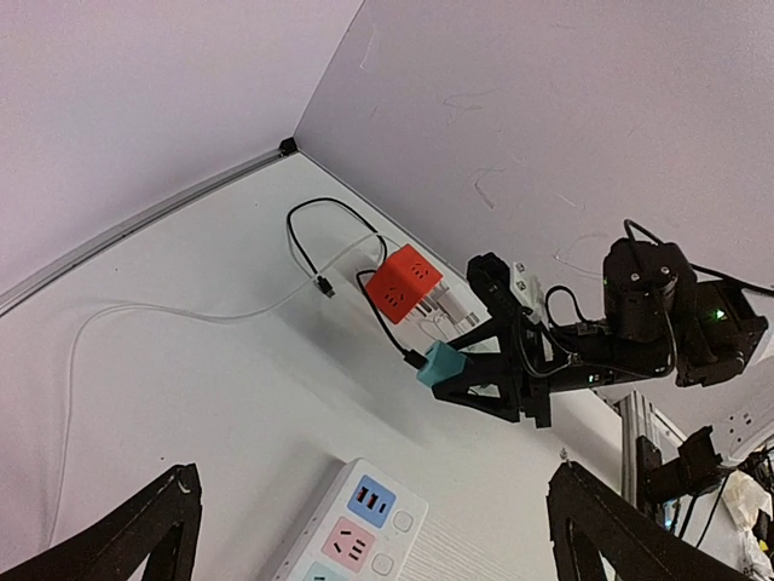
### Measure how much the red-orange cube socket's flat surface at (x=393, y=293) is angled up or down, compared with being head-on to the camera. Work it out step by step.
Normal (right, down, forward): [-0.46, 0.40, -0.79]
Result: Down by 27 degrees.

